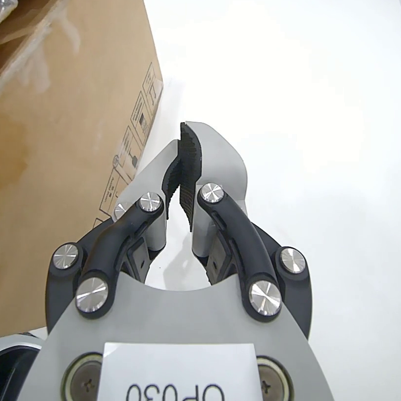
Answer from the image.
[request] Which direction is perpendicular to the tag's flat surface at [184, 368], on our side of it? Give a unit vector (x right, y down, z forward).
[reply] (0.04, -0.67, -0.75)
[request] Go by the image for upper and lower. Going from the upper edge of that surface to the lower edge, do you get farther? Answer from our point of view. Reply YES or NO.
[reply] NO
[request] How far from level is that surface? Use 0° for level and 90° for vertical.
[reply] 27°.
